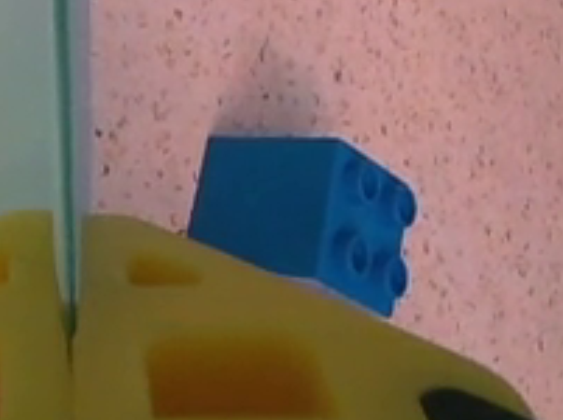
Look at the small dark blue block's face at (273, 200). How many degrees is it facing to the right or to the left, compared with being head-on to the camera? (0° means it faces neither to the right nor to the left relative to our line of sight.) left by 37°
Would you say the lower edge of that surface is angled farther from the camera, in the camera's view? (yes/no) no
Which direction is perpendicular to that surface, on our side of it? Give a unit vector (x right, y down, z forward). (-0.56, -0.30, -0.77)
